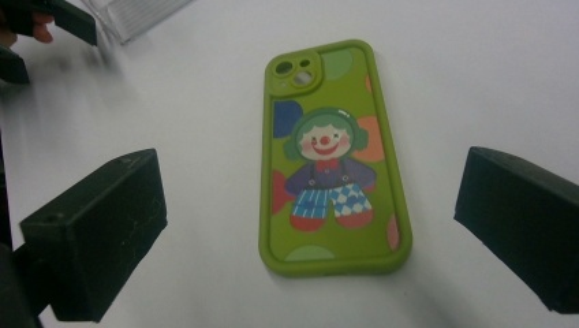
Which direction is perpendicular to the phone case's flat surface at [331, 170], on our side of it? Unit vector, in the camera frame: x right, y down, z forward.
x=-0.25, y=-0.46, z=-0.85
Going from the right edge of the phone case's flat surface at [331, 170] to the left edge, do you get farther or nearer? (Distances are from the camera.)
Farther
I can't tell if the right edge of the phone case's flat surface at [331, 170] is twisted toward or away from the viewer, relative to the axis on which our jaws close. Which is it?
Toward the viewer
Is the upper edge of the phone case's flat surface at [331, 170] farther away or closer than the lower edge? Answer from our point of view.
Farther away
